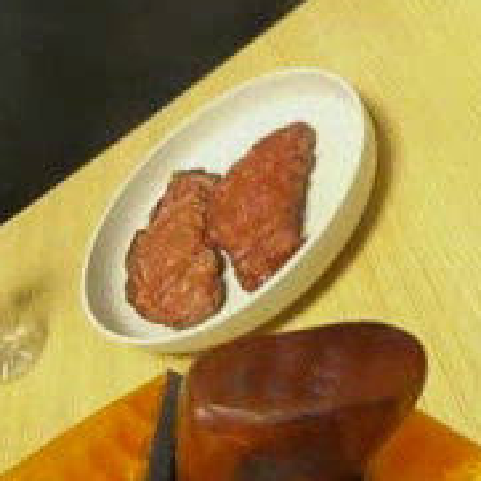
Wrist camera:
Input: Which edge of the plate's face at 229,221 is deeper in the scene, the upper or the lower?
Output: upper
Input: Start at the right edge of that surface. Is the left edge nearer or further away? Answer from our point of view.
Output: further away
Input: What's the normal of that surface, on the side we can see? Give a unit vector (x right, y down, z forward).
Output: (-0.60, -0.54, -0.59)
